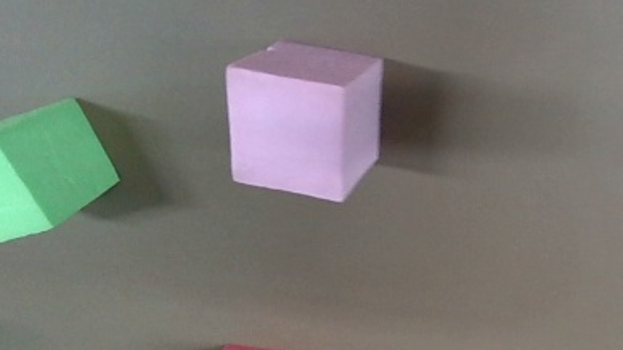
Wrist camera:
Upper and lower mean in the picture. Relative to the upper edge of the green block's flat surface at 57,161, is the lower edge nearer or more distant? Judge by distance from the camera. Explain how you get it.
Normal (right, down, forward): x=0.85, y=-0.22, z=-0.48
Result: nearer
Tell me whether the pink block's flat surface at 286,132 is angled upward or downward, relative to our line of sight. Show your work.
Normal (right, down, forward): x=-0.40, y=0.40, z=-0.82
Result: down
